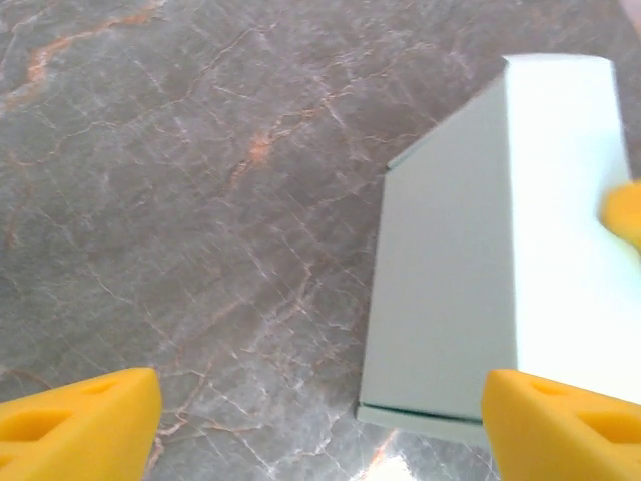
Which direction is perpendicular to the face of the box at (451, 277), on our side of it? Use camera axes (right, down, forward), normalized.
x=-0.92, y=-0.27, z=-0.30

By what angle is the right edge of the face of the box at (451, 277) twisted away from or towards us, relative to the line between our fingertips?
Towards by 65 deg.

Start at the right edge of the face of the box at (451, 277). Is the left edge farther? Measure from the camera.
Yes.

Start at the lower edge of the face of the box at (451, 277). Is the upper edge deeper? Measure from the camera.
Yes.

